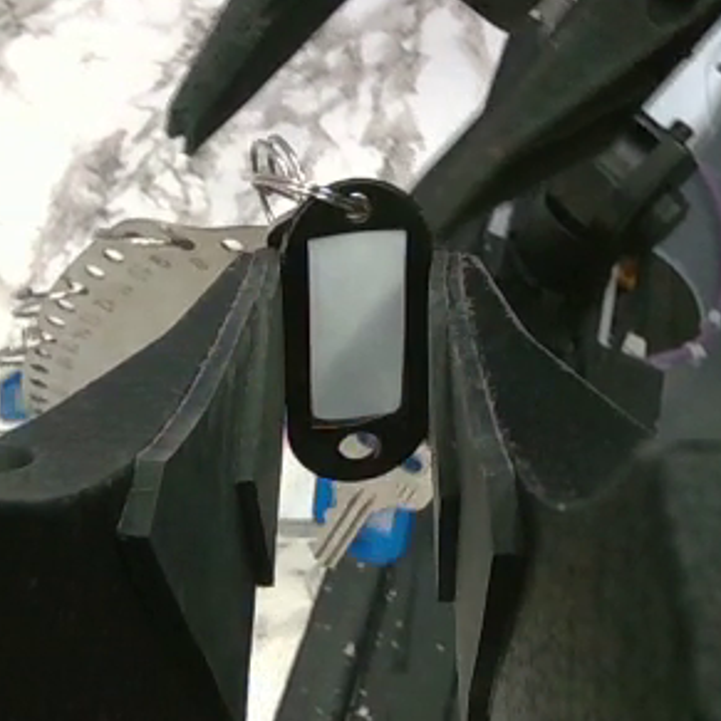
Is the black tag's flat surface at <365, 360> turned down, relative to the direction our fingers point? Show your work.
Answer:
Normal (right, down, forward): (0.13, 0.32, -0.94)
Fingers: (0.02, -0.88, 0.47)
Result: No.
